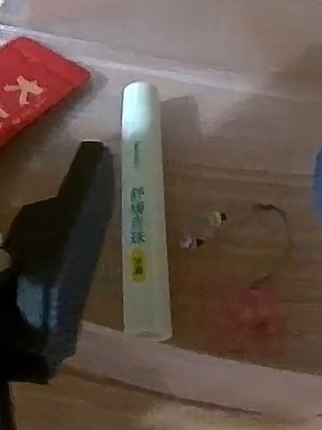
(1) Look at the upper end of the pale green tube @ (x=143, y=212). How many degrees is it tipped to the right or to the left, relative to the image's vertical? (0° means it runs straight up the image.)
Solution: Left by 2 degrees.
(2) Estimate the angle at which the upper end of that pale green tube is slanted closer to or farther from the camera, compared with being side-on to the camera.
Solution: Farther by 29 degrees.
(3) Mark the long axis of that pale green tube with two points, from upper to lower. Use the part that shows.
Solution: (x=140, y=81) and (x=148, y=341)
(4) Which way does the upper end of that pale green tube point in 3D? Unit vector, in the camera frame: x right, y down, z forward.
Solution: x=-0.04, y=-0.89, z=0.45
